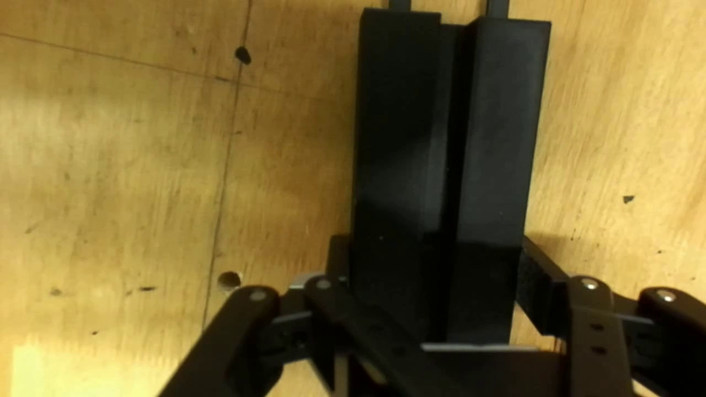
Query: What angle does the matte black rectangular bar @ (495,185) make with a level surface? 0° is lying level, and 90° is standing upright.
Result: 2 degrees
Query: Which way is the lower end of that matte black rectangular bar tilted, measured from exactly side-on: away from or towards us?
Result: Away
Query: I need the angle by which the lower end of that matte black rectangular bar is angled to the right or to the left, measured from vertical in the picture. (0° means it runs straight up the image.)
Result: Left by 4 degrees
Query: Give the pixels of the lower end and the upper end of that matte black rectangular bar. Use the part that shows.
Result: (483,347) and (508,15)
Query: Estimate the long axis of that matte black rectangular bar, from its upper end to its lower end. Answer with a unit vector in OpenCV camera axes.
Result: x=0.00, y=0.98, z=0.21
